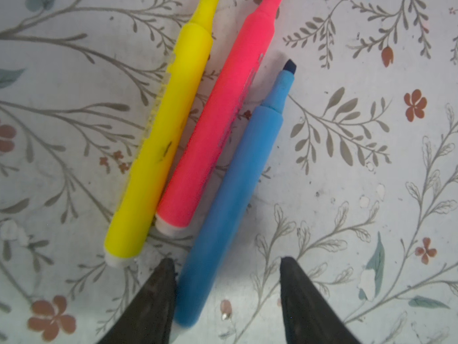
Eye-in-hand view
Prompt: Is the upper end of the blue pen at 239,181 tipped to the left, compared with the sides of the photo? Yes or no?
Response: No

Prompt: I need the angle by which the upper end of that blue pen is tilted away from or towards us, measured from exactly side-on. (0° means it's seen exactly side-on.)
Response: 0°

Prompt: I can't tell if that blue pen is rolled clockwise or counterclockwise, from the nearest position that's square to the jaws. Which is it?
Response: CW

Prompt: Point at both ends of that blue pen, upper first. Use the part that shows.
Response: 292,60 and 176,323

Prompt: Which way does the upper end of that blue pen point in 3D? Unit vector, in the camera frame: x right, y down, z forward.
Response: [0.43, -0.90, 0.02]

